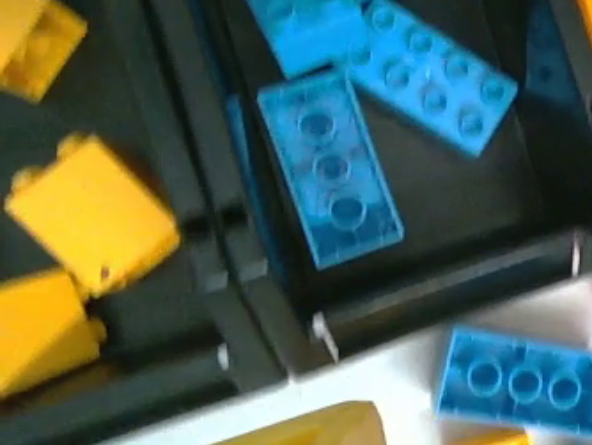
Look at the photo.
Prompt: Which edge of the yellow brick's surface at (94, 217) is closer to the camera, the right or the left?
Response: right

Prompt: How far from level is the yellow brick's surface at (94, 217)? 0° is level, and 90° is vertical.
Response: 0°

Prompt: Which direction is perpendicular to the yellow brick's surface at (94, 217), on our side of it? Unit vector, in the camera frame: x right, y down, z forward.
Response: x=-0.07, y=0.00, z=-1.00

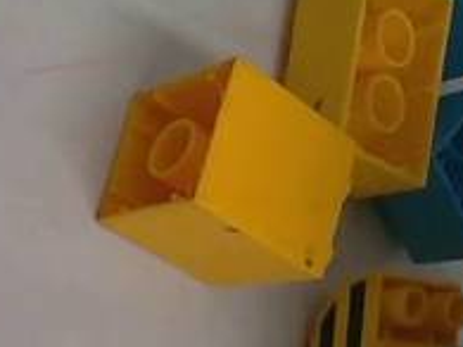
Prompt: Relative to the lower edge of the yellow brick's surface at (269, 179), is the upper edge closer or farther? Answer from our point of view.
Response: farther

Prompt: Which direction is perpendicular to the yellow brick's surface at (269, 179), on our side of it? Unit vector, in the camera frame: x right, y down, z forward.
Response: x=0.71, y=-0.14, z=-0.69

